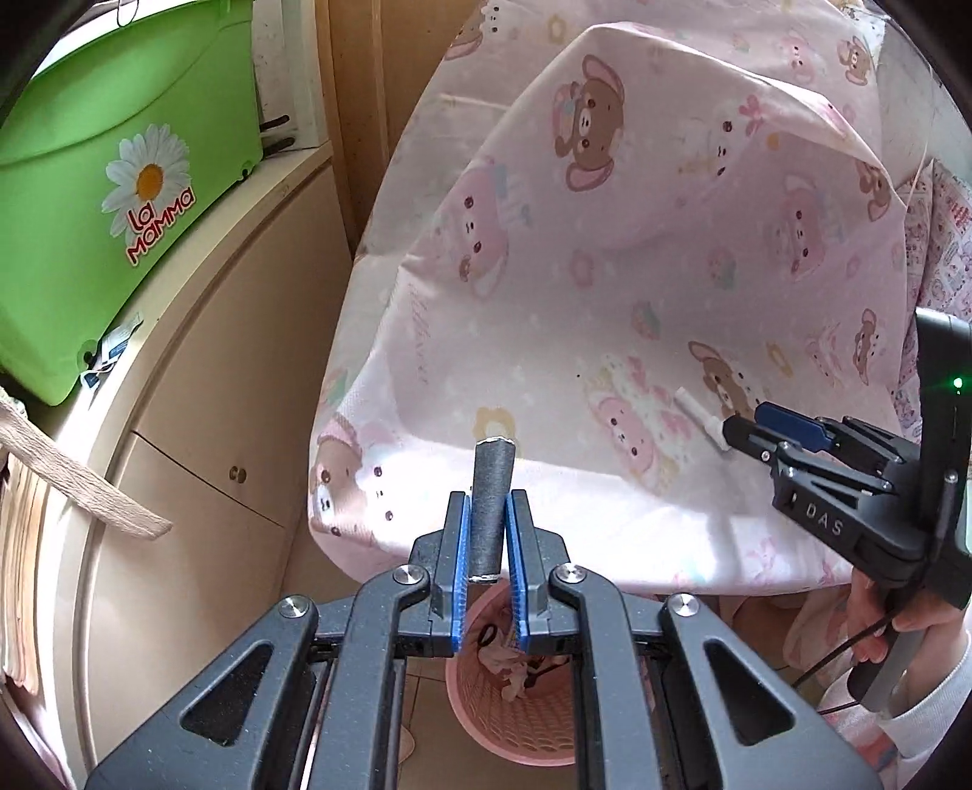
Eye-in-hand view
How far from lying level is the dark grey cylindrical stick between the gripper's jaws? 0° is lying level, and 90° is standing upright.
3°
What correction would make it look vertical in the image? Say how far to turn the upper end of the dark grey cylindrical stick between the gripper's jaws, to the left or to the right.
Turn it 7° left
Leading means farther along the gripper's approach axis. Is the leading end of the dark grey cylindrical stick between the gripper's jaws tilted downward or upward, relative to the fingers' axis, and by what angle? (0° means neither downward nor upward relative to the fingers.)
48° up
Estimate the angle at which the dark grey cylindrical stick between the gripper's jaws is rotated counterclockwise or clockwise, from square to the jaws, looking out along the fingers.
10° CW
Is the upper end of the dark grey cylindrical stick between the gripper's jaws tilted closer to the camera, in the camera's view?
No
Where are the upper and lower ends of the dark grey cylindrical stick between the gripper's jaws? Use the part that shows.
[498, 436] and [480, 583]
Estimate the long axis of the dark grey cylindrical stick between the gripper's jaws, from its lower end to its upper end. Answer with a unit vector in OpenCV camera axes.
(0.12, -0.87, 0.48)
